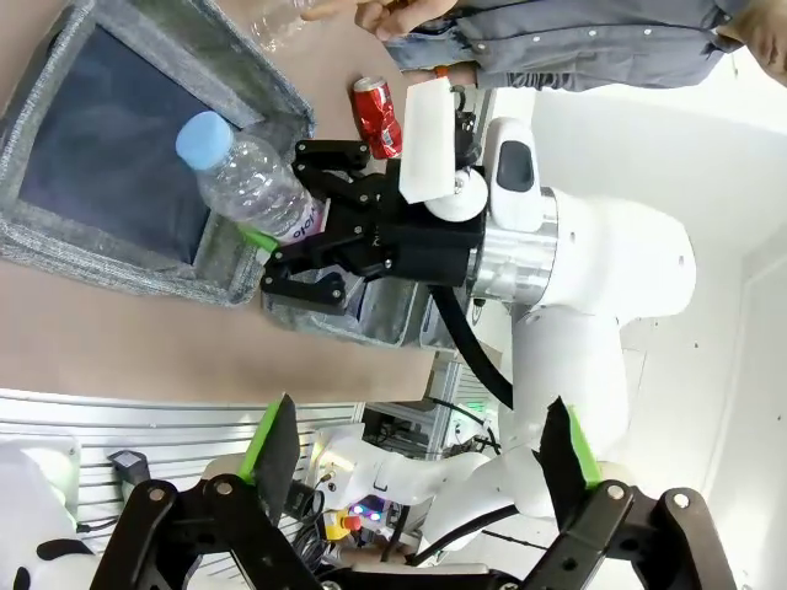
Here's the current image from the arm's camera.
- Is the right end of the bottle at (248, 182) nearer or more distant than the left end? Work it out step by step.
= Ends: right (313, 237); left (182, 127)
Axis, left to right (right, down, forward): x=0.41, y=0.36, z=0.84
Result: more distant
